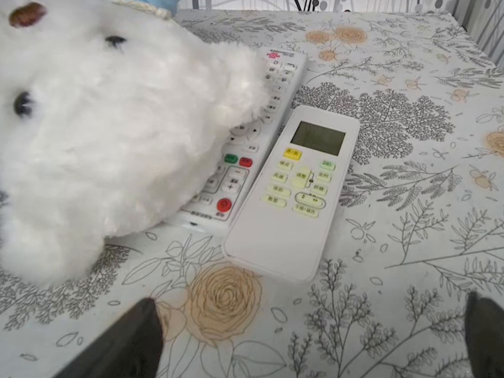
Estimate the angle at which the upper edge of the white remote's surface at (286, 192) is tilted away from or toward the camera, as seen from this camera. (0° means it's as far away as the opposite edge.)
Away from the camera by 38°.
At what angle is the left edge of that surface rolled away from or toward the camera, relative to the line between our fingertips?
Toward the camera by 5°.
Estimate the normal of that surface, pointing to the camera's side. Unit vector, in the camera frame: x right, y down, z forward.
(-0.04, -0.62, -0.78)
